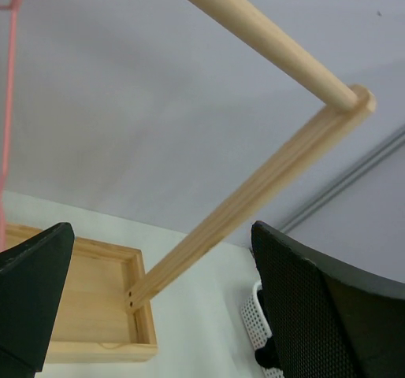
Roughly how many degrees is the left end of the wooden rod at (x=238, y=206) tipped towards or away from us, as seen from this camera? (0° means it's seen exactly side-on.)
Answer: Away from us by 30°.
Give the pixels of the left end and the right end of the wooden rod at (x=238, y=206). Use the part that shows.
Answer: (x=126, y=306) and (x=368, y=90)
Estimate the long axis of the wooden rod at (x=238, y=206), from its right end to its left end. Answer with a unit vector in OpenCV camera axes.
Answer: (-0.62, 0.65, 0.44)
